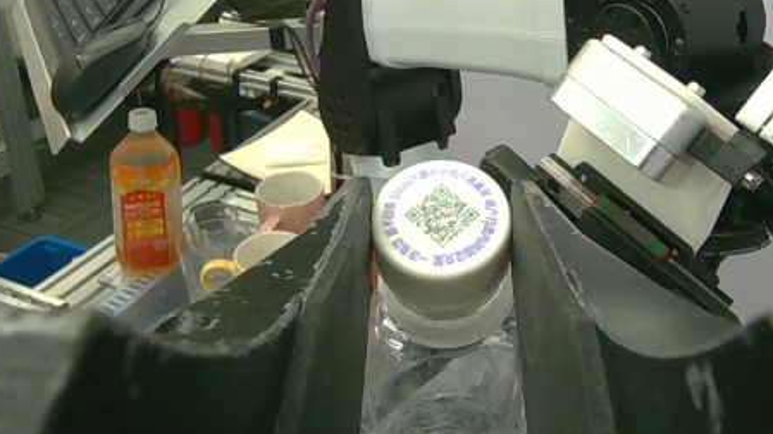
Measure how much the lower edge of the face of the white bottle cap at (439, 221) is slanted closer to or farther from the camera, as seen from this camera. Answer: closer by 30°
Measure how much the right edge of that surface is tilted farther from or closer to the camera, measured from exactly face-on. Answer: closer by 1°
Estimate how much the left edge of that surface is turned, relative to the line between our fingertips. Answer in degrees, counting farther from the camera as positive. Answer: 0
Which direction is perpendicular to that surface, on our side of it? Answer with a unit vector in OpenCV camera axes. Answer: [-0.08, -0.50, -0.86]
